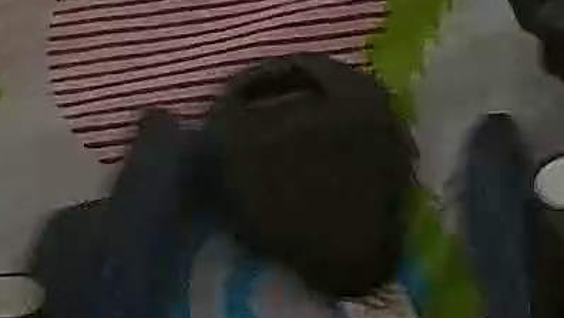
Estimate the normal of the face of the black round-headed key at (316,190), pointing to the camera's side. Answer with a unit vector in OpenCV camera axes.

[-0.06, -0.28, -0.96]

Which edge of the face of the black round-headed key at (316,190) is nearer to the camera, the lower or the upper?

Lower.

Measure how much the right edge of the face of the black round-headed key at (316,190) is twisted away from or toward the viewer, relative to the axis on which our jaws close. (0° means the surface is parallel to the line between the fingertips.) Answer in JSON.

{"direction": "toward", "degrees": 3}

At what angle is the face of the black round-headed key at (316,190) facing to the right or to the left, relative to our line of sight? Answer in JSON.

{"direction": "left", "degrees": 2}

